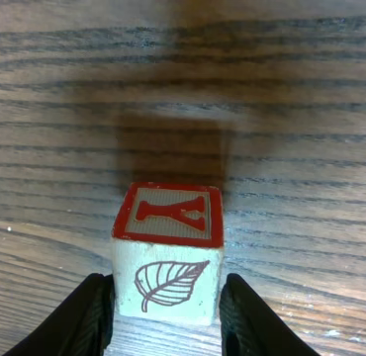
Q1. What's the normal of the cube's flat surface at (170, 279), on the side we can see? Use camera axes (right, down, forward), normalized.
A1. (-0.05, 0.38, -0.92)

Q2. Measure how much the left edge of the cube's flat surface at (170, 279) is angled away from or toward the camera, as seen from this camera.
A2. away by 7°

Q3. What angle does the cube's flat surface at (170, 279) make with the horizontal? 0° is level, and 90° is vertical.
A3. 7°

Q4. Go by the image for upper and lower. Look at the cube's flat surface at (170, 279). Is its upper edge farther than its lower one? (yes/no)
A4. no

